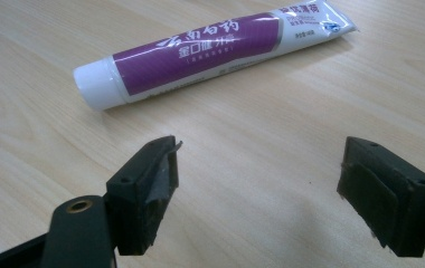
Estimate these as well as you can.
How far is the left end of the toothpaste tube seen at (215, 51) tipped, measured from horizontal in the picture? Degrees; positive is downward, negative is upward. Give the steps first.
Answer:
Ends: left (79, 91); right (353, 11)
Result: 16
